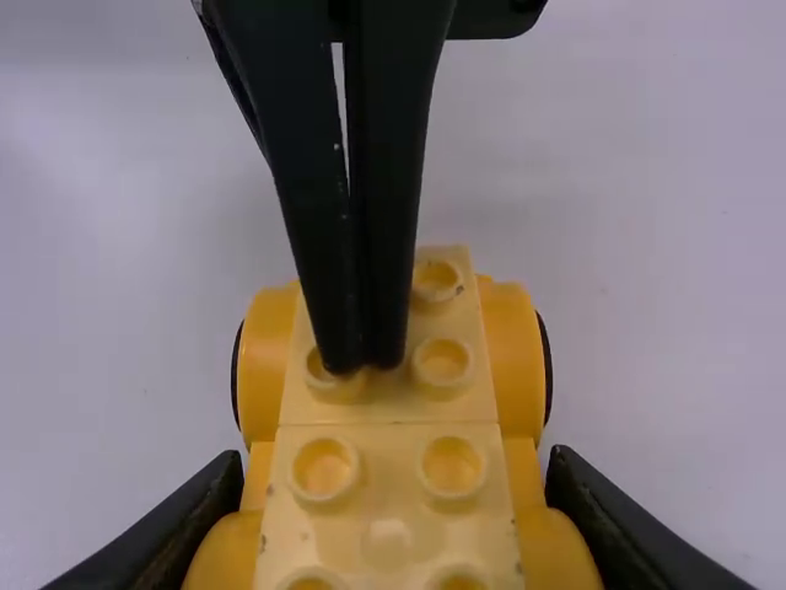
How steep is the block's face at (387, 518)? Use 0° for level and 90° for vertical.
2°
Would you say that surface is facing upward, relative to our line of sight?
yes
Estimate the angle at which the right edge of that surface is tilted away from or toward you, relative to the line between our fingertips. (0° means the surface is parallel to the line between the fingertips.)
toward by 3°
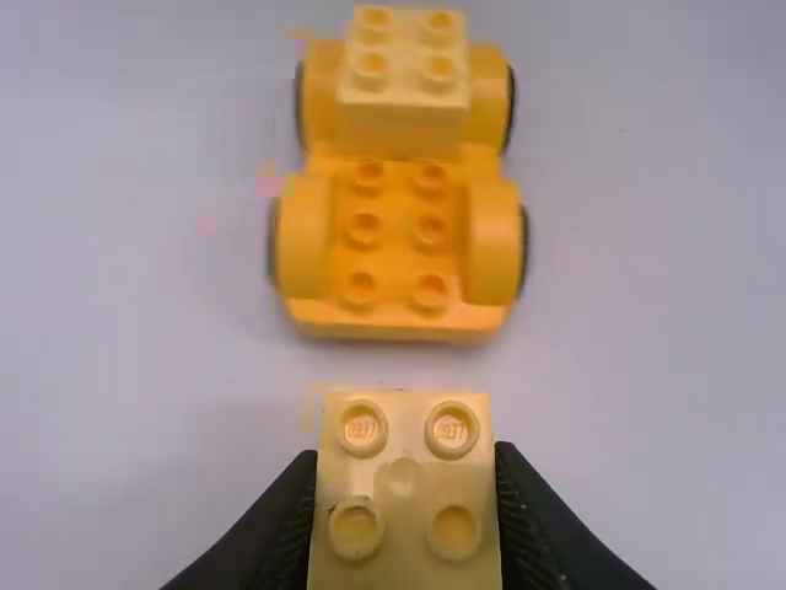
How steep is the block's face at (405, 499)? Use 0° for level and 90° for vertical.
2°
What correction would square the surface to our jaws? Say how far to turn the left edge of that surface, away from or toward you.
turn it away from me by 1°
